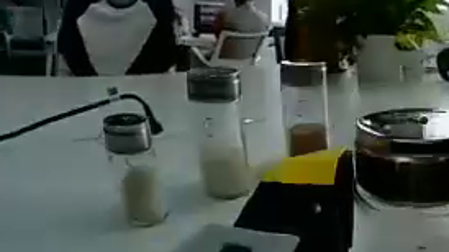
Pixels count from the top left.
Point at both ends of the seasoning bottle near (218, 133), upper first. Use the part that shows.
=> (210, 68) and (232, 198)
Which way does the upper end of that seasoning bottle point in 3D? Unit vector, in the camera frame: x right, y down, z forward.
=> x=-0.10, y=-0.95, z=-0.30
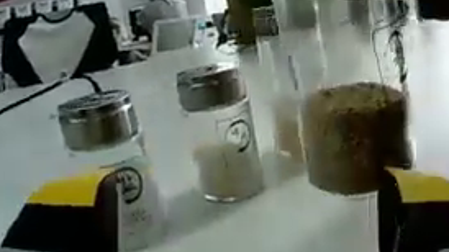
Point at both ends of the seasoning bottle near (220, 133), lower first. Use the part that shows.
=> (234, 201) and (206, 65)
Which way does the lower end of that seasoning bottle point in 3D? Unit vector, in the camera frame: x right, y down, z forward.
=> x=0.19, y=0.94, z=0.27
